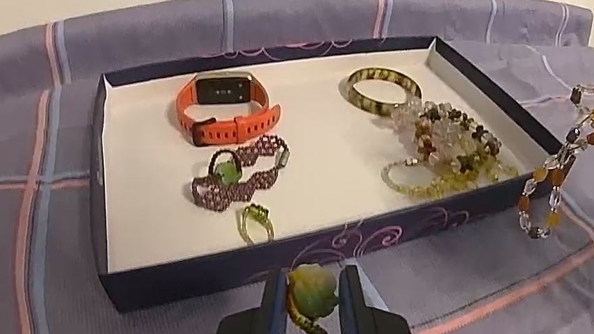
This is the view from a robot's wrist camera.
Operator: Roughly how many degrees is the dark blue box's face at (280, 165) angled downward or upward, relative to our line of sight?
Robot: 48 deg upward
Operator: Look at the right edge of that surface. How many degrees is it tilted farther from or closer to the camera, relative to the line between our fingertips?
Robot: 4 deg farther from the camera
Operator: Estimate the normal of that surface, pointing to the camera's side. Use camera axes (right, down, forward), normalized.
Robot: x=0.07, y=-0.74, z=-0.67
